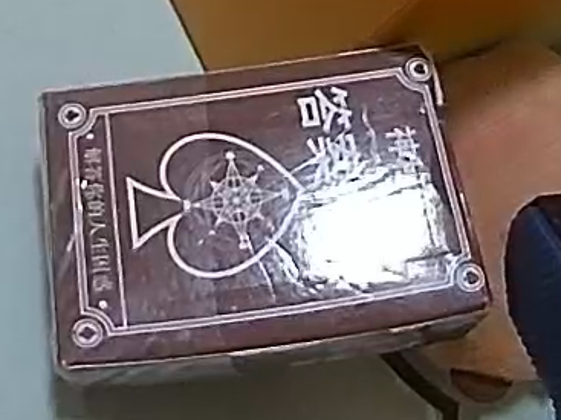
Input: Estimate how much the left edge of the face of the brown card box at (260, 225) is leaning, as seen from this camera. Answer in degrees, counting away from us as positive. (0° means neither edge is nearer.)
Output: -4
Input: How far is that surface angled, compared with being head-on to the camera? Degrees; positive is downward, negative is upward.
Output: -17
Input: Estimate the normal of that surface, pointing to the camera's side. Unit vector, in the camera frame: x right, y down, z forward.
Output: x=0.08, y=-0.31, z=-0.95
